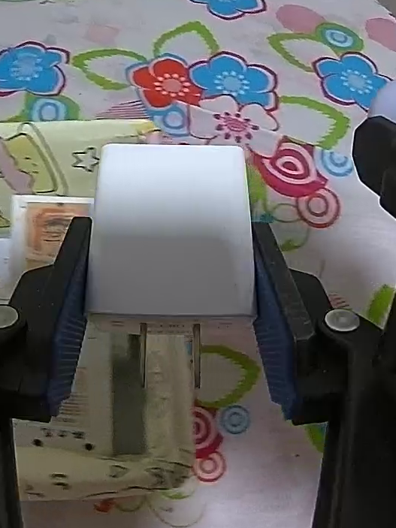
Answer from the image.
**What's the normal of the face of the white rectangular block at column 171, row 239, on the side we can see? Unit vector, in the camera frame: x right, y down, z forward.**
(0.06, -0.31, -0.95)

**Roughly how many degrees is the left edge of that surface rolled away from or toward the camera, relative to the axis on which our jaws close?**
Away from the camera by 1 degree

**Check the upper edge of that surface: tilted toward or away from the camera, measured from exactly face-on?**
Away from the camera

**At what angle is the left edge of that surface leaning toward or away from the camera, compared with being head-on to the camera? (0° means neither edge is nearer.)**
Toward the camera by 1 degree

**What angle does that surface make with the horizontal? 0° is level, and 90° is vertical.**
8 degrees

